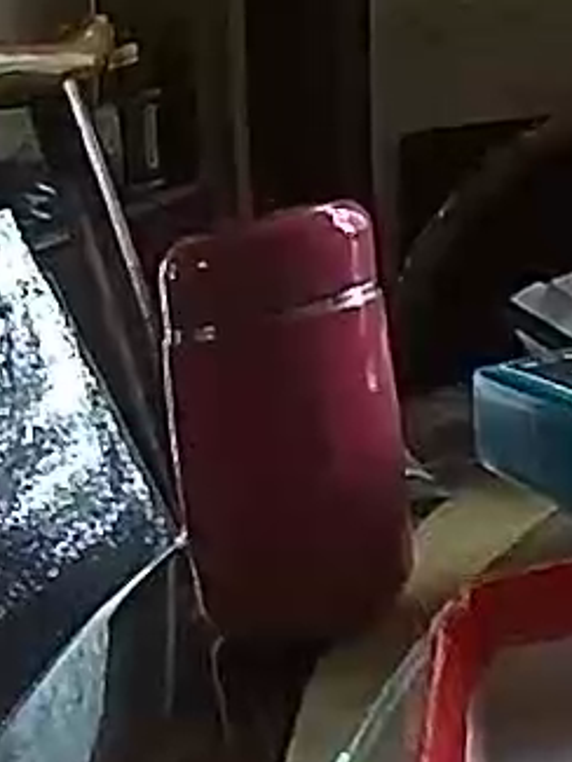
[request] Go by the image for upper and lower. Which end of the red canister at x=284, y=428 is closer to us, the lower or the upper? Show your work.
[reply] Ends: upper x=261, y=210; lower x=319, y=648
Axis, lower to upper (right, down, forward): [-0.19, -0.98, -0.11]
Result: upper
